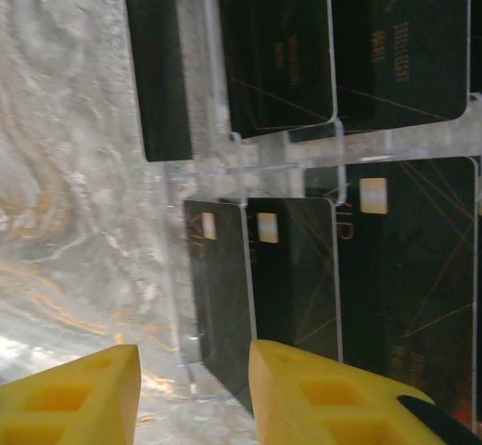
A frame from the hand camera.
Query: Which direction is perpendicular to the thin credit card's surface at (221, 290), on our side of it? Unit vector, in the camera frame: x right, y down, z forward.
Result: x=-0.85, y=0.16, z=-0.49
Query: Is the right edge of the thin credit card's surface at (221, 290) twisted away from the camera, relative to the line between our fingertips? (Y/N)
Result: N
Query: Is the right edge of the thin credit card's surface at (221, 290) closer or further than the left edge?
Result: closer
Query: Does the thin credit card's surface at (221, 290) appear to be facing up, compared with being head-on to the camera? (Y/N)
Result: N
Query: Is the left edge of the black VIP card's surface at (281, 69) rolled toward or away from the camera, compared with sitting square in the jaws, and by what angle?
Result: away by 59°
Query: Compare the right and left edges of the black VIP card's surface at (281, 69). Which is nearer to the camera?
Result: right
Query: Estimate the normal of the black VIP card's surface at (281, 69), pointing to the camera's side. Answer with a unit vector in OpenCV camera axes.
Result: x=-0.78, y=0.17, z=-0.60
